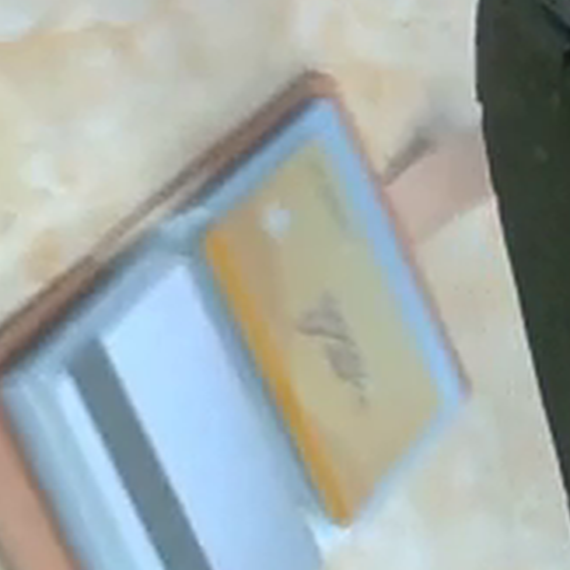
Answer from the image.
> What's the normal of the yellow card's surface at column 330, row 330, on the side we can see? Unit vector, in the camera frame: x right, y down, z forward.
x=0.73, y=-0.02, z=-0.68
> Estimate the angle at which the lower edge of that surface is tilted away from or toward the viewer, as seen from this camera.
0 deg.
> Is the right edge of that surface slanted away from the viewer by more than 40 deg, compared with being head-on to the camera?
Yes.
